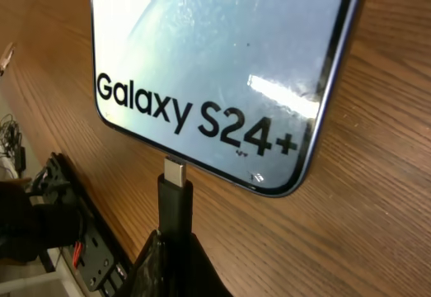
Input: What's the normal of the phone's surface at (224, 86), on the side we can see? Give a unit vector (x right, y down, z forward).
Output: [-0.52, 0.22, -0.83]
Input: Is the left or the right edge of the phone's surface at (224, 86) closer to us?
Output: The right edge
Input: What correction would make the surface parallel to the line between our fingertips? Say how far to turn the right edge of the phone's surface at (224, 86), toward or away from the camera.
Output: Turn it away from the camera by 38 deg
